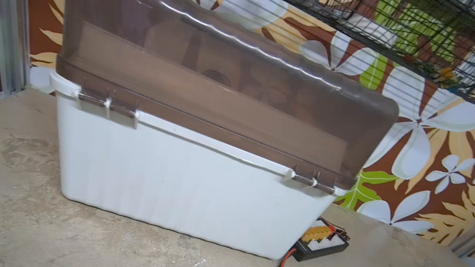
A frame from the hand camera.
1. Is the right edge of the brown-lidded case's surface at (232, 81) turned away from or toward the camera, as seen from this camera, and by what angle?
away from the camera by 8 degrees
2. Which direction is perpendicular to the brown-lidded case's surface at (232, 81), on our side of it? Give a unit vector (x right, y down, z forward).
(0.15, 0.26, -0.95)
